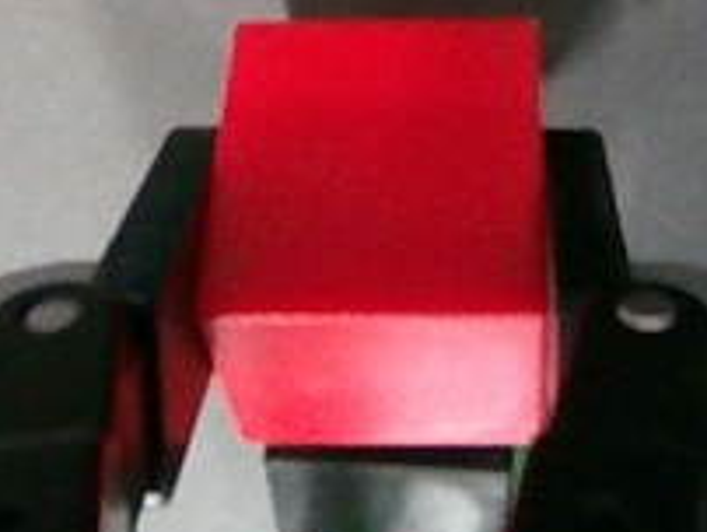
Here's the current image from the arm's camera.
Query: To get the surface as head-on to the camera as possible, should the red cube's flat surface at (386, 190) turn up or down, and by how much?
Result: Turn it down by 23 degrees
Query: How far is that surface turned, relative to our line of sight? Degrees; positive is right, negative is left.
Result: -5
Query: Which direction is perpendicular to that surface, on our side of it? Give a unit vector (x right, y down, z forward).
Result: x=-0.10, y=-0.35, z=-0.93
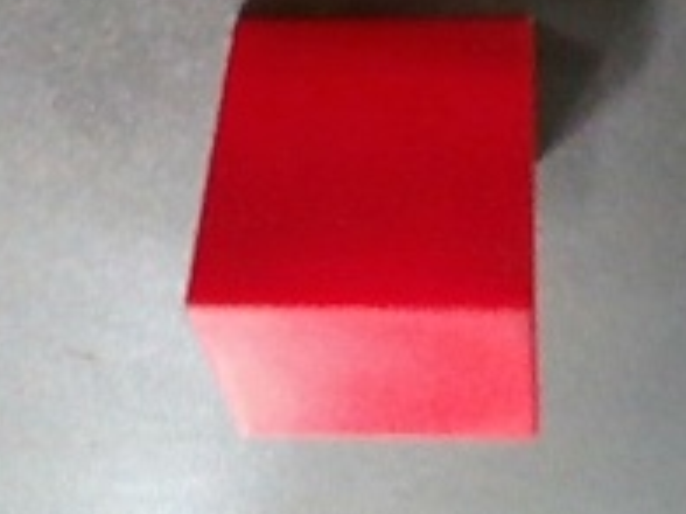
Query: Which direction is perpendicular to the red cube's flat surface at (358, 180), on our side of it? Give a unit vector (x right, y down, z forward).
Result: x=-0.12, y=-0.46, z=-0.88
